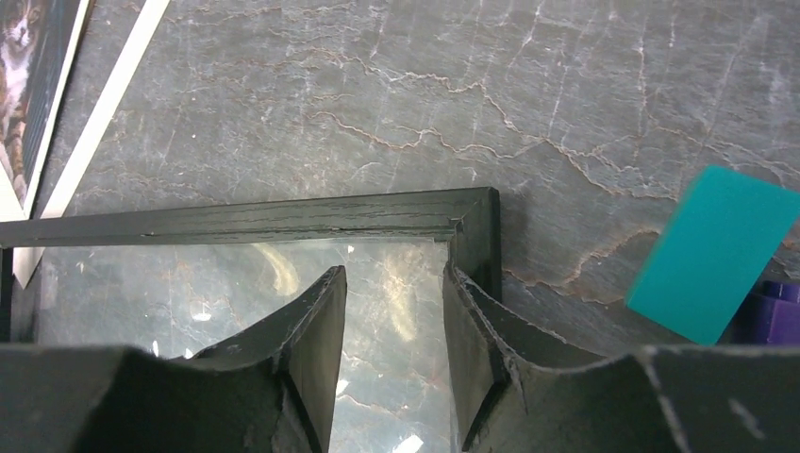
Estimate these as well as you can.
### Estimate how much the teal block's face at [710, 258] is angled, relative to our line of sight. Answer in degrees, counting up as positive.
1

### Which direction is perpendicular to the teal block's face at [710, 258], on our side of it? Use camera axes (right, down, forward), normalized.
x=-0.50, y=-0.09, z=-0.86

